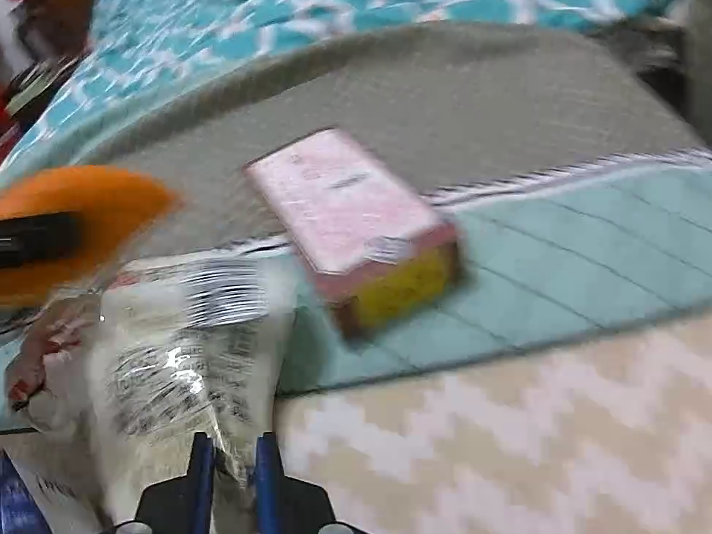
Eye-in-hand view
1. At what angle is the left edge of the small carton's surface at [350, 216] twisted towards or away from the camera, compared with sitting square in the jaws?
26° away from the camera
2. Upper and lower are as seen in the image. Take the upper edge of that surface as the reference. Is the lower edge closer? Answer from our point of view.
Yes
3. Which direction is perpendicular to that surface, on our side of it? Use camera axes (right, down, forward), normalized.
(-0.25, -0.67, -0.70)
